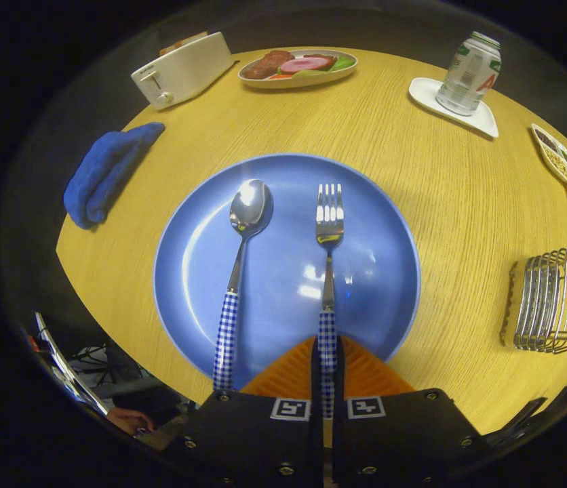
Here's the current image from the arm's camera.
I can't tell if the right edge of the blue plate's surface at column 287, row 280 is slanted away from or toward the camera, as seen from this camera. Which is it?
Toward.

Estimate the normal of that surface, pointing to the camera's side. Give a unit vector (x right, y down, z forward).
(-0.22, -0.26, -0.94)

